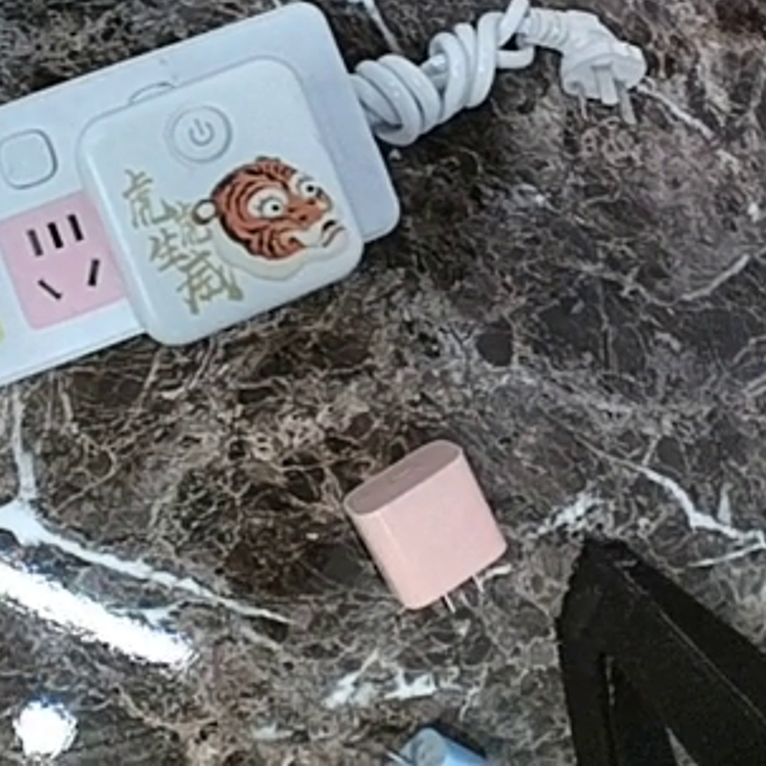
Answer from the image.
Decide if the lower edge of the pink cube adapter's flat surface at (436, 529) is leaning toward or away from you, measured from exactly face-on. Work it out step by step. Normal (right, down, forward): x=0.35, y=0.13, z=-0.93
Result: Away.
